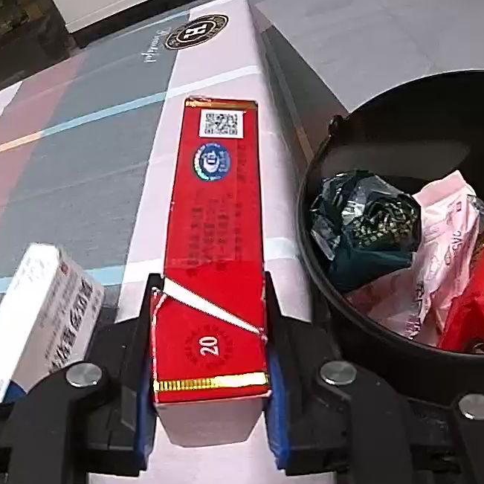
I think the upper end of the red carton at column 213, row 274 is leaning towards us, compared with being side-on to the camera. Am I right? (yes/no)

no

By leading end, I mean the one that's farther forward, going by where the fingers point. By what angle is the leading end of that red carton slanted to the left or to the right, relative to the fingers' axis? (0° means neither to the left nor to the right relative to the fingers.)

to the right by 3 degrees

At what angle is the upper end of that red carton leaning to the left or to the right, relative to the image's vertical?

to the right by 3 degrees

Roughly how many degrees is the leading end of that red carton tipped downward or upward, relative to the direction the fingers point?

upward by 32 degrees

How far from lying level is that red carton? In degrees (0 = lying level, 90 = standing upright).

5 degrees

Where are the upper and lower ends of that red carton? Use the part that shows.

column 221, row 99 and column 204, row 447

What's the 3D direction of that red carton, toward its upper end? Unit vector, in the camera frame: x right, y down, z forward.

x=0.00, y=-0.82, z=0.57

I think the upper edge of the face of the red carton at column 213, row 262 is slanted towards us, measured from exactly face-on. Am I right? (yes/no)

no

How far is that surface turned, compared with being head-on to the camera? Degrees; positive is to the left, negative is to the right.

-1

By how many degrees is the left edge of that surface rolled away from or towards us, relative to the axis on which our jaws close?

towards us by 1 degree

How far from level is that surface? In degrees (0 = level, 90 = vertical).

23 degrees

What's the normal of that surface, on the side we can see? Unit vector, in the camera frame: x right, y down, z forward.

x=0.07, y=-0.57, z=-0.82

